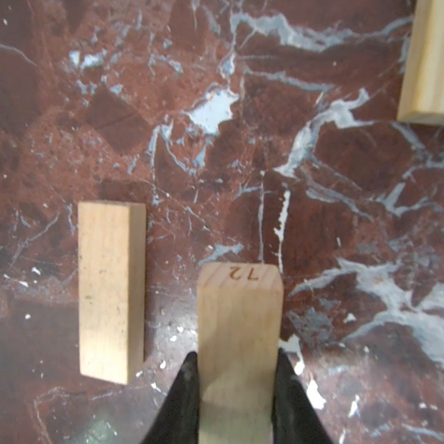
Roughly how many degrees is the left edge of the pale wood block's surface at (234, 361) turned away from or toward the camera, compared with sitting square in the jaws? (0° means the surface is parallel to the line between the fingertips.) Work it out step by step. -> Normal (right, down, forward): x=-0.11, y=0.25, z=-0.96
Line between the fingertips: x=1.00, y=0.00, z=-0.03
Result: away by 5°
